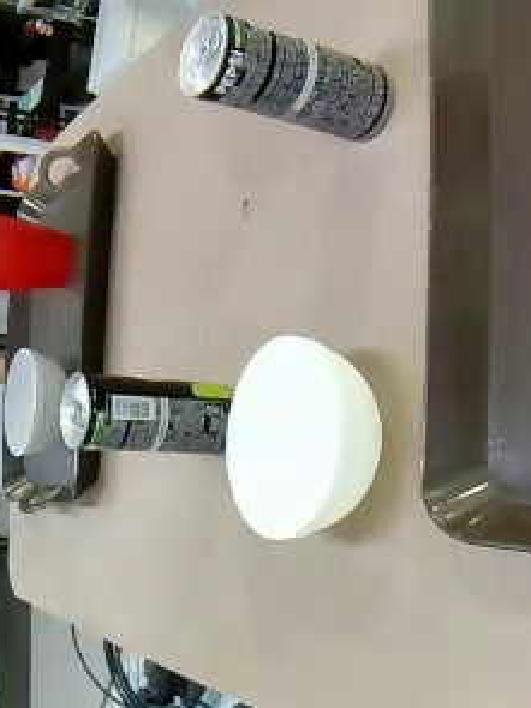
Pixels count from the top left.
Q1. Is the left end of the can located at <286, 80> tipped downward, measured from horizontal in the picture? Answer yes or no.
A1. no

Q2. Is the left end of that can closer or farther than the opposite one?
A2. closer

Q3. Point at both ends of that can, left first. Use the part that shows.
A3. <182, 51> and <389, 113>

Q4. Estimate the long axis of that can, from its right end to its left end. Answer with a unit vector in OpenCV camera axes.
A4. [-0.86, -0.11, -0.51]

